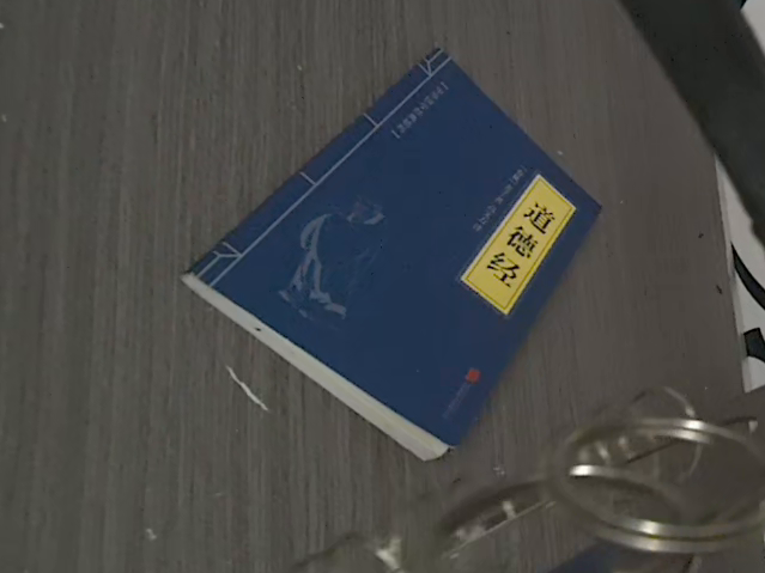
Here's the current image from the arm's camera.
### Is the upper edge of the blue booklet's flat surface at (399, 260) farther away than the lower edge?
yes

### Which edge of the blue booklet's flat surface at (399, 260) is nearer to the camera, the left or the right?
left

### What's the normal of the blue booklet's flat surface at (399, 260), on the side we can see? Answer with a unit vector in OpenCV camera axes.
[0.42, -0.35, -0.84]

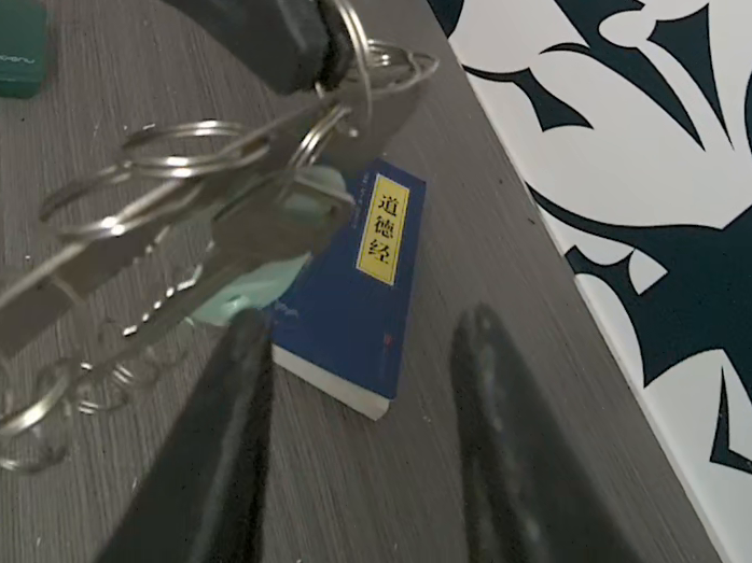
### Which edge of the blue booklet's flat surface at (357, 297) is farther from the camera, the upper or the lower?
upper

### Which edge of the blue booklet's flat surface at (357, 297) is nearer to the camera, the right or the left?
left

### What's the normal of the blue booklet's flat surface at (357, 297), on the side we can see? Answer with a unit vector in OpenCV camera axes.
[0.41, -0.53, -0.74]

